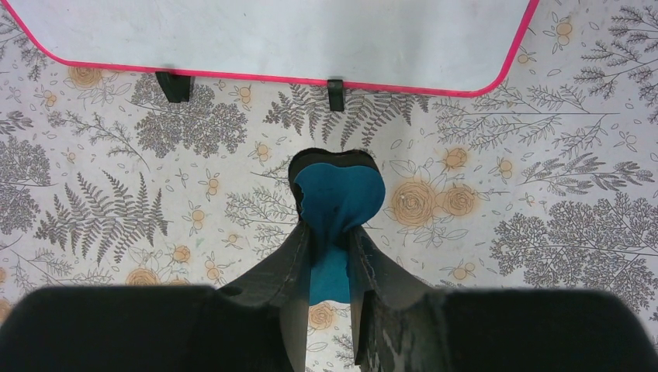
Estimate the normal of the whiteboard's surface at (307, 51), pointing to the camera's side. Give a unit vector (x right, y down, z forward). [-0.16, 0.78, -0.61]
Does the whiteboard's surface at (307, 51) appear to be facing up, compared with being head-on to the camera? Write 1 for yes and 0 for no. 0
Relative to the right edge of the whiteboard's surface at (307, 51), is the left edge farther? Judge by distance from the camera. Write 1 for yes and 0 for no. 1
